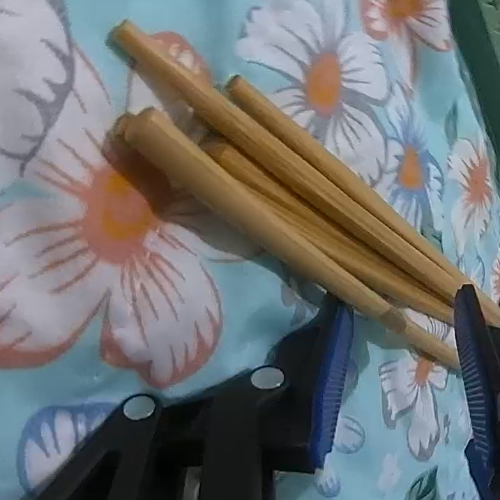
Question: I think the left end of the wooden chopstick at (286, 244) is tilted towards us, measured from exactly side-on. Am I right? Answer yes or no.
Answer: Yes

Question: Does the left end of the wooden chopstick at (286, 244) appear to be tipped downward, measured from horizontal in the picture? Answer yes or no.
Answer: No

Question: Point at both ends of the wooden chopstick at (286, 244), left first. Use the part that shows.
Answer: (125, 111) and (461, 361)

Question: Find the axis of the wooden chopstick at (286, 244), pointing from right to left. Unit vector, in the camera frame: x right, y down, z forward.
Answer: [-0.66, -0.43, -0.62]

